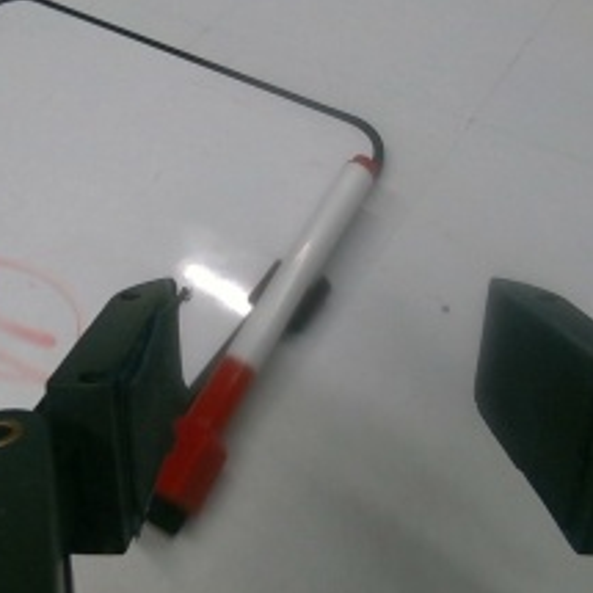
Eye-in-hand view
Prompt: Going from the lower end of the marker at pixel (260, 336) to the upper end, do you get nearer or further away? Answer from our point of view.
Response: further away

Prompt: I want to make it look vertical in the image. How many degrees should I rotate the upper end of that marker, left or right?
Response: turn it left by 31 deg

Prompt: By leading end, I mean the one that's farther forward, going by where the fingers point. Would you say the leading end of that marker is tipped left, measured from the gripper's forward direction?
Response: no

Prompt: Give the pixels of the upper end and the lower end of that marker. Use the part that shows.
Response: (366, 157) and (150, 521)

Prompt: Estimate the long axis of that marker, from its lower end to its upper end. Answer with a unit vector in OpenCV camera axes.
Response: x=0.44, y=-0.76, z=0.48

